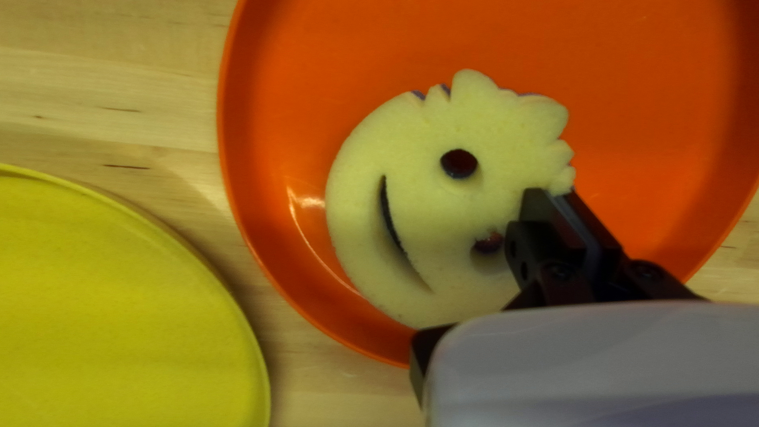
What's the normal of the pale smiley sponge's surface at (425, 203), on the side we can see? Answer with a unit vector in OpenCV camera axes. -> [-0.27, 0.31, -0.91]
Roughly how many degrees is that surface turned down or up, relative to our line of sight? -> 17 degrees down
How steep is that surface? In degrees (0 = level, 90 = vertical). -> 19 degrees
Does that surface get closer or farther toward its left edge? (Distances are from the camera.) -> farther
